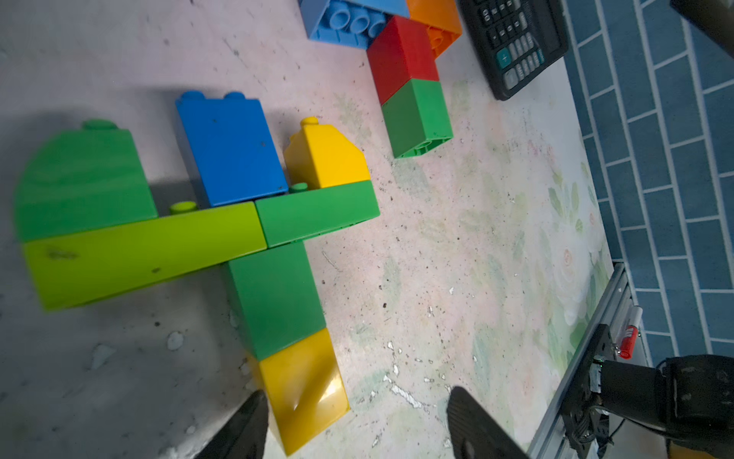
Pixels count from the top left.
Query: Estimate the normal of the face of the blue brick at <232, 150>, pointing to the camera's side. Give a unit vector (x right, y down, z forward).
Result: [0.59, -0.15, -0.80]
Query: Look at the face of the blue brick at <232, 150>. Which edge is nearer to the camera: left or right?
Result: the left edge
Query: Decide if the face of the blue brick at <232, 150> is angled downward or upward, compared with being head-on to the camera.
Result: upward
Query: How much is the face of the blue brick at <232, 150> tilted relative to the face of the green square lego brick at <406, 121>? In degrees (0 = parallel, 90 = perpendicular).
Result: 89 deg
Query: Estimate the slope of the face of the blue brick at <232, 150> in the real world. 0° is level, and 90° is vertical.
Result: 0 deg
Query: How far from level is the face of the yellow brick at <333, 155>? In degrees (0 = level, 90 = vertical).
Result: 2 deg
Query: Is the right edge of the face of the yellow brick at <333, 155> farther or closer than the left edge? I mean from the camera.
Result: farther
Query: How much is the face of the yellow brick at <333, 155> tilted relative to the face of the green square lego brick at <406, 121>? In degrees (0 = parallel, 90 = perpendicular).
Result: 88 deg
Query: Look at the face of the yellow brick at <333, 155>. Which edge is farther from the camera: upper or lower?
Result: the upper edge
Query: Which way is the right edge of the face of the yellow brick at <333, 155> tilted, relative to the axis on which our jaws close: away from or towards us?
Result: away from us
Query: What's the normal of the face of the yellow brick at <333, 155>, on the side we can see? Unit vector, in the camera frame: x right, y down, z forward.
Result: [0.56, -0.18, -0.81]
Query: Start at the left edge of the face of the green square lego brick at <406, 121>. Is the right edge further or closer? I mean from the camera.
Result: closer
